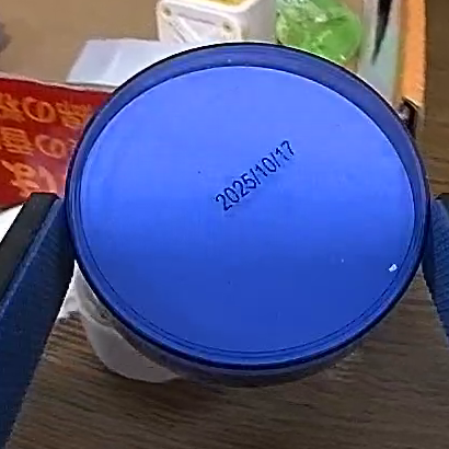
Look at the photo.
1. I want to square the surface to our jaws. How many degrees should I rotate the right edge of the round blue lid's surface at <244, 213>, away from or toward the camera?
turn it toward the camera by 3°
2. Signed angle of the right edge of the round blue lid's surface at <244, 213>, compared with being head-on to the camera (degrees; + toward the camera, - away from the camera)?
-3
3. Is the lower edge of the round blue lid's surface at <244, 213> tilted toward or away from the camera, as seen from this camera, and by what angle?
toward by 24°
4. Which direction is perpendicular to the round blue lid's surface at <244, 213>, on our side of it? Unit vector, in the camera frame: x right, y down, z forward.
[0.02, -0.39, -0.92]
